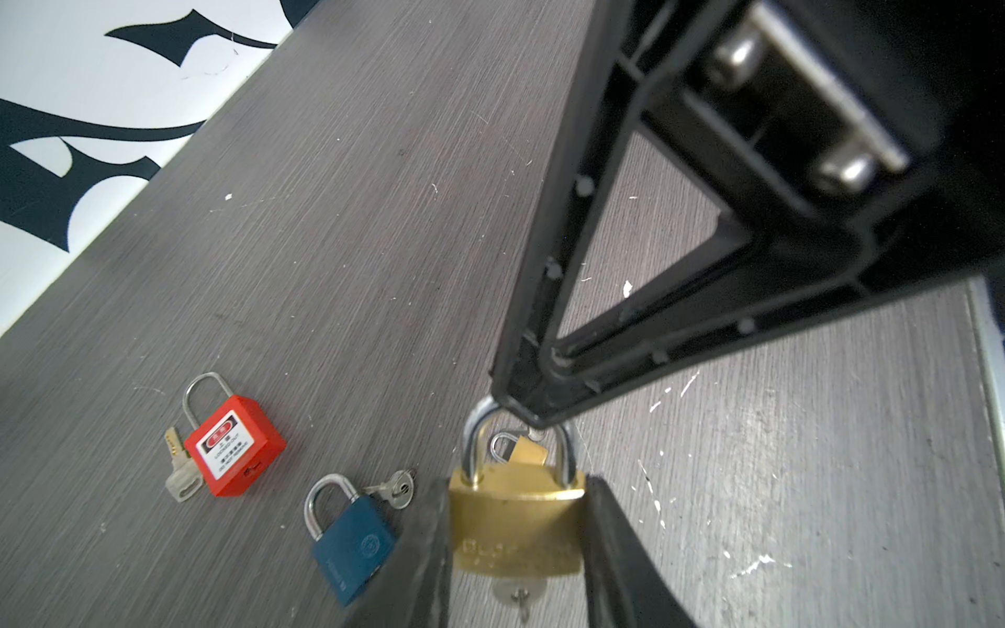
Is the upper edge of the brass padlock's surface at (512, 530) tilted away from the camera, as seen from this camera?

no

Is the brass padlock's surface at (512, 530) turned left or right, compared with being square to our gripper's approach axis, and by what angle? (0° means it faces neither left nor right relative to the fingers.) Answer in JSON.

{"direction": "left", "degrees": 6}

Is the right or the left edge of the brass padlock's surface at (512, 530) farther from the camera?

left

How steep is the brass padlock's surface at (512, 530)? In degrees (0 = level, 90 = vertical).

44°

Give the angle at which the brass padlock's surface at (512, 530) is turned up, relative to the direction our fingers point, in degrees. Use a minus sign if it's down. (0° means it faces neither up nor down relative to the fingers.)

10

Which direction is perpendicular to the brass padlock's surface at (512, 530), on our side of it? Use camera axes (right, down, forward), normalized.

x=-0.13, y=0.33, z=-0.94

